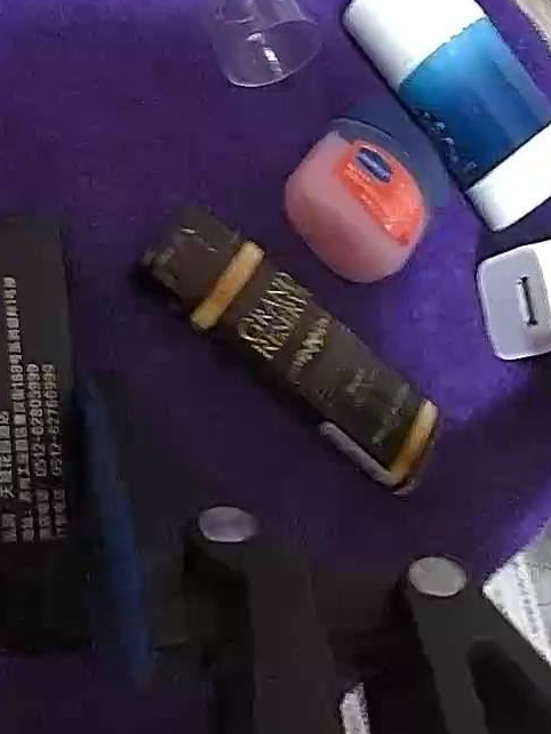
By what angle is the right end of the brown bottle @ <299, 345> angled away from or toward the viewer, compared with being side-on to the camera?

16° away

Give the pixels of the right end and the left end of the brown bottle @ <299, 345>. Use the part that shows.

<426, 468> and <166, 225>

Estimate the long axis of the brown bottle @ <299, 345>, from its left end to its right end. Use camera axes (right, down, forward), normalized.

(0.72, 0.65, 0.25)

